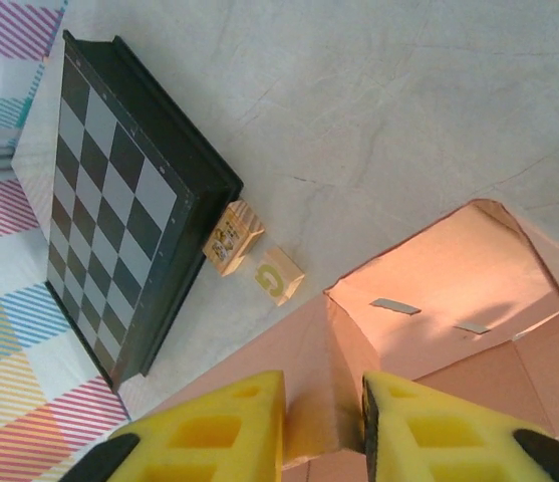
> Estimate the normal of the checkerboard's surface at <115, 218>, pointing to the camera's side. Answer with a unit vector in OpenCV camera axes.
x=-0.67, y=0.29, z=-0.68
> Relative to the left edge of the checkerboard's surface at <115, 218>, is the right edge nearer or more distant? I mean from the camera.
Nearer
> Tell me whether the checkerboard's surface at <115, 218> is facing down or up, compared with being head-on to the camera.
Down
